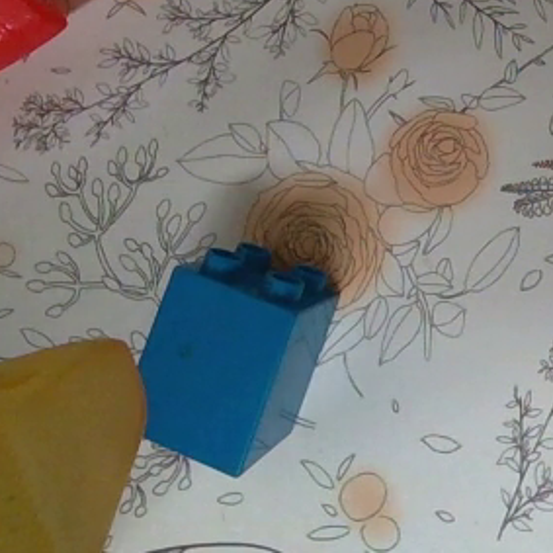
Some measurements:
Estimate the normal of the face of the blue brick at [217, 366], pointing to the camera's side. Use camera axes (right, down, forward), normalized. x=-0.36, y=0.11, z=-0.93
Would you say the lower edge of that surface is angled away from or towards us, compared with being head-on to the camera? Away from us.
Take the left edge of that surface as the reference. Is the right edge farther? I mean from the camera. No.
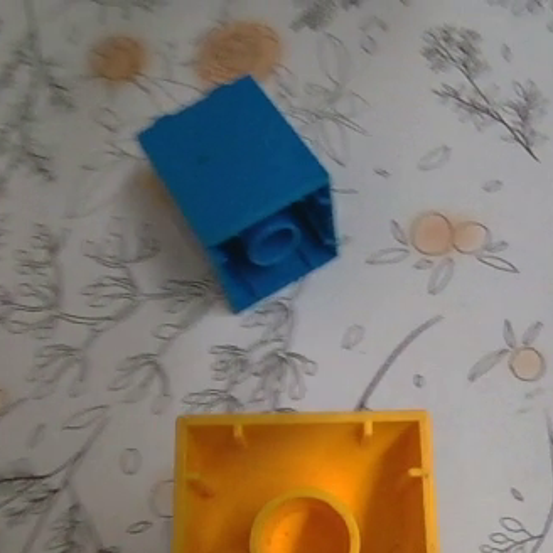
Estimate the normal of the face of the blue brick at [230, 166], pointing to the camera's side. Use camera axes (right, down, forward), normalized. x=-0.13, y=-0.53, z=-0.84
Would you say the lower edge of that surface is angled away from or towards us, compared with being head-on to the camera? Towards us.
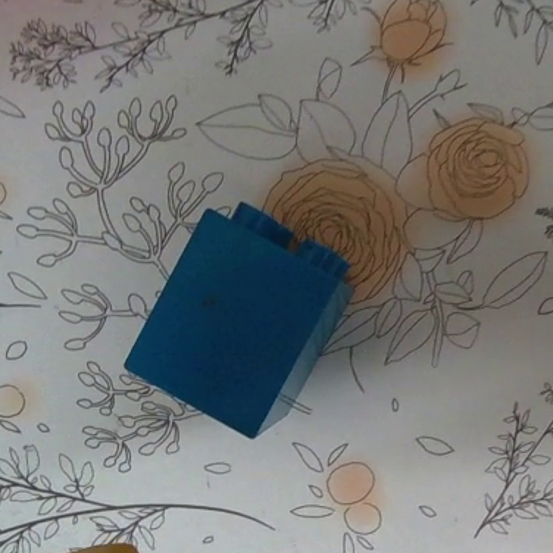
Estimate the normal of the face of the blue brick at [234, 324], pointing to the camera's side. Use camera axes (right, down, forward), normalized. x=-0.22, y=-0.07, z=-0.97
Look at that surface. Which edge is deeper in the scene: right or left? The left edge.
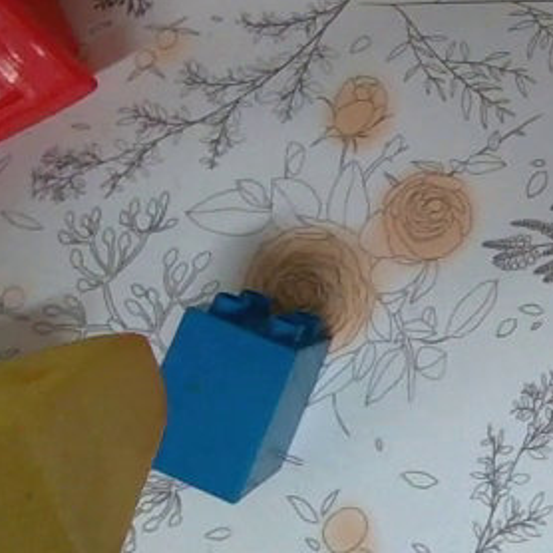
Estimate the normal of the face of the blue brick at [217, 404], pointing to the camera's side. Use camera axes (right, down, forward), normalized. x=-0.32, y=0.02, z=-0.95
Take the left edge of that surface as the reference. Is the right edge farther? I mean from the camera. No.
